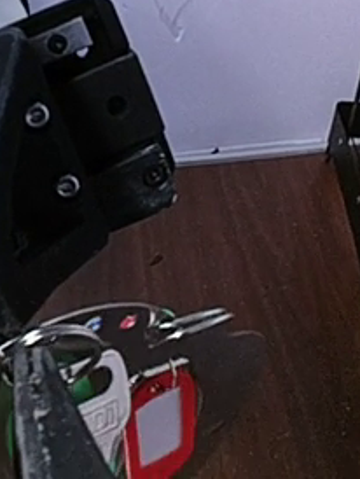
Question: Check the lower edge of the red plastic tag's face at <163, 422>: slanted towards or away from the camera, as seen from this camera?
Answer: towards

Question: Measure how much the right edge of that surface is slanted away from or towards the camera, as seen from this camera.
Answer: 7 degrees away

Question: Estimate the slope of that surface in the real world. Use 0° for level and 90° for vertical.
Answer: 1 degree

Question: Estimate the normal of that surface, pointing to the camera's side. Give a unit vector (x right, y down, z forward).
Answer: [0.10, -0.66, -0.74]

